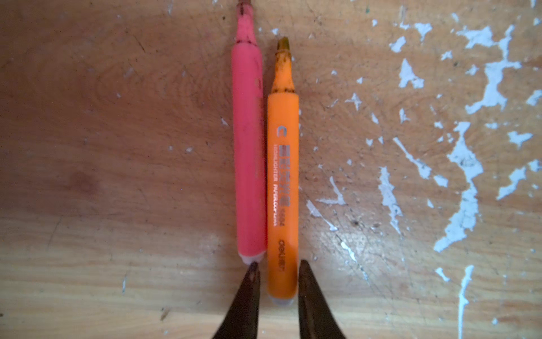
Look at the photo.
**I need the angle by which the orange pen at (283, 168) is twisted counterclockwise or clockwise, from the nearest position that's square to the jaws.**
clockwise by 1°

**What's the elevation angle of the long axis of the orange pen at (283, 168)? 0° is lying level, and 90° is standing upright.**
2°

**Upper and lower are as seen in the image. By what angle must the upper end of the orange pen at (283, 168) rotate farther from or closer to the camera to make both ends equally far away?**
turn it farther from the camera by 5°

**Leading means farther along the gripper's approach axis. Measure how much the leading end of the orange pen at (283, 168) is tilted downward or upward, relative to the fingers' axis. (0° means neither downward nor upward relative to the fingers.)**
upward by 65°

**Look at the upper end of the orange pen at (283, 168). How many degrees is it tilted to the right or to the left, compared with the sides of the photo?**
to the right by 1°

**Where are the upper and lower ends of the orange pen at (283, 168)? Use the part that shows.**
(284, 37) and (281, 304)

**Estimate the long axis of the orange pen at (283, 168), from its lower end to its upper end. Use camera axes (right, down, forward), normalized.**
x=0.01, y=-1.00, z=-0.07

